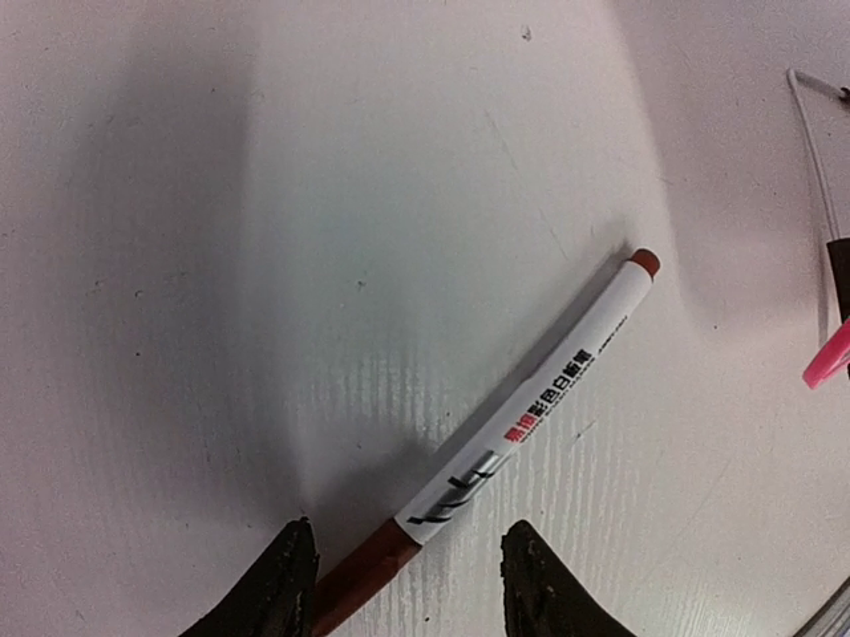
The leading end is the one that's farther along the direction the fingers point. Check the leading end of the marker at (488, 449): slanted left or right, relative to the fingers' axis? right
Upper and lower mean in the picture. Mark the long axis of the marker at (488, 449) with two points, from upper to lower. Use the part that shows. (652, 253) and (302, 625)
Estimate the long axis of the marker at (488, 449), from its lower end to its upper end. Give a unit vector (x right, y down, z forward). x=0.69, y=-0.70, z=0.17
